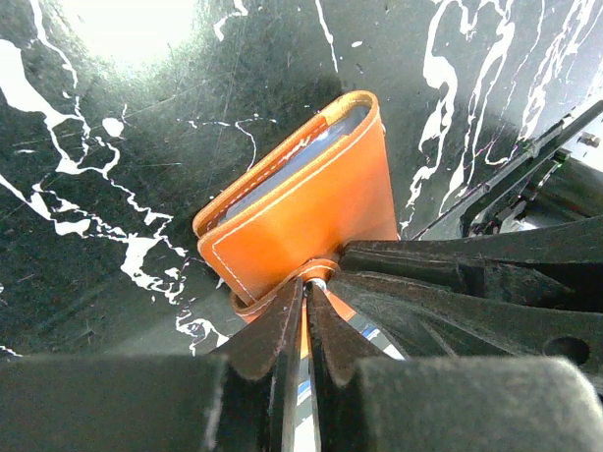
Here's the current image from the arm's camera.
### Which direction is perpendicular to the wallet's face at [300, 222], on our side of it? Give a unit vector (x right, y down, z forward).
x=0.57, y=0.54, z=-0.62

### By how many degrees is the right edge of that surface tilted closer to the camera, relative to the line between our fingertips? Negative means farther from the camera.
-36

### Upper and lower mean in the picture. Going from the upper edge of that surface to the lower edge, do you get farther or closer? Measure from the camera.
farther

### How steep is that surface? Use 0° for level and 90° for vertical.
3°

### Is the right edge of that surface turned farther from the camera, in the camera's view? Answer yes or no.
yes

